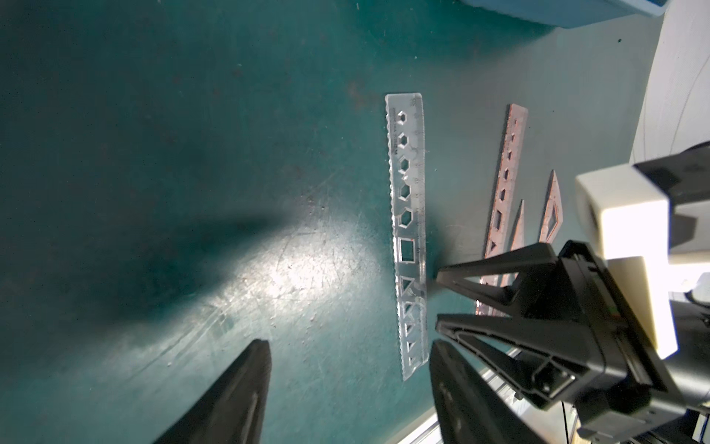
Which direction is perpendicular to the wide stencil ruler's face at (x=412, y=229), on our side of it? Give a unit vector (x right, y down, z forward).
[0.55, 0.21, -0.81]
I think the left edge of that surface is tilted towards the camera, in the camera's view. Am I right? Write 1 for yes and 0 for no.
1
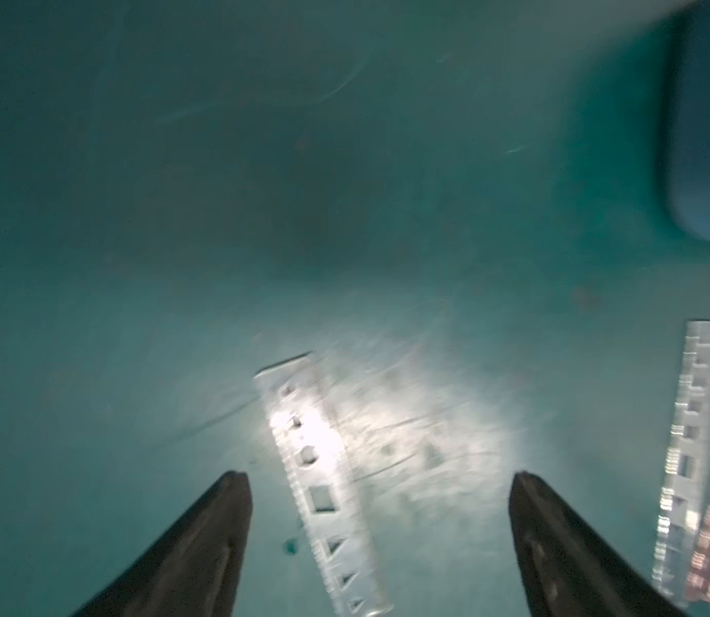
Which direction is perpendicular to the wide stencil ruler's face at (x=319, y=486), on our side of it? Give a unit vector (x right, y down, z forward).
[0.12, 0.15, -0.98]
